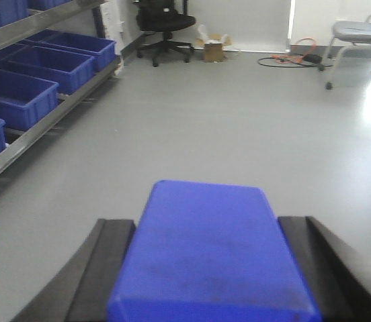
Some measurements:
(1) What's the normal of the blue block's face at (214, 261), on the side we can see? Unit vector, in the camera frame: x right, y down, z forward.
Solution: x=0.02, y=-0.92, z=-0.40
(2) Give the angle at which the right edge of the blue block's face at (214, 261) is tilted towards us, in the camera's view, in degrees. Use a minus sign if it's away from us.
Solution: -5
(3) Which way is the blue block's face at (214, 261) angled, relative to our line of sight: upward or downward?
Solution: up
